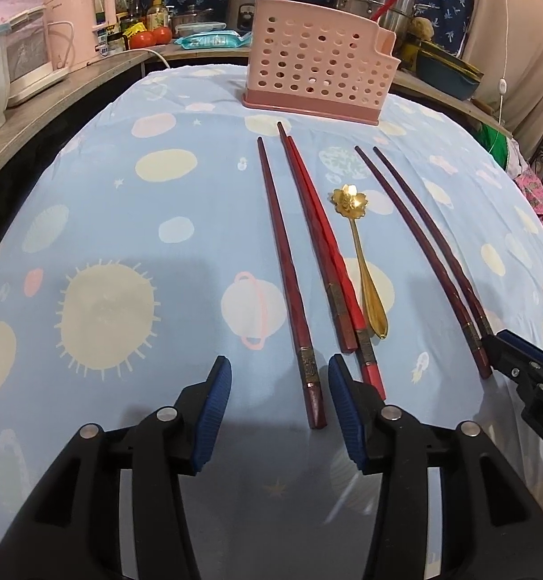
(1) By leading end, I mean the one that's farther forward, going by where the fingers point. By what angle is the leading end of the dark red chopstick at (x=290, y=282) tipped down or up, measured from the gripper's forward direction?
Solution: Up by 45°
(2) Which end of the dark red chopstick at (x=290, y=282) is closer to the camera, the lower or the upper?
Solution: Lower
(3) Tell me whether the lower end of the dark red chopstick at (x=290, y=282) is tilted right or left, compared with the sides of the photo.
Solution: Right
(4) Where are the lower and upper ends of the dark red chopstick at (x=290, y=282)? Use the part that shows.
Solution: (x=319, y=428) and (x=259, y=137)
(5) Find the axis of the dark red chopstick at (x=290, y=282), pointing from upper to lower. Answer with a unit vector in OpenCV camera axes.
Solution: x=0.14, y=0.86, z=-0.49
